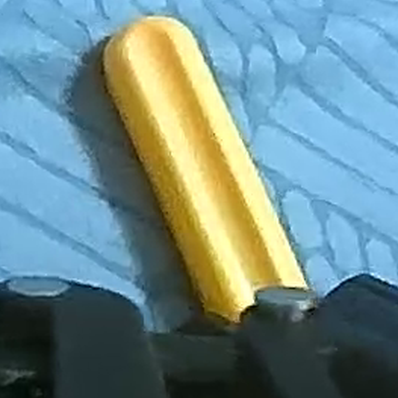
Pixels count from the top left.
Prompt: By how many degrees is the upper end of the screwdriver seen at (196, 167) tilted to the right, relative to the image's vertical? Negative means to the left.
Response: -23

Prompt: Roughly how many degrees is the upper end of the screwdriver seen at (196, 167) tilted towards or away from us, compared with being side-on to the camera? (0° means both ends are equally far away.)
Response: away by 13 degrees

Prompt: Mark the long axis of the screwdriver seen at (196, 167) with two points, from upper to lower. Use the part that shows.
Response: (133, 21) and (255, 314)

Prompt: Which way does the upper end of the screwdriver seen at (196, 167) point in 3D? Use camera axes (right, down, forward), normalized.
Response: (-0.38, -0.90, 0.20)

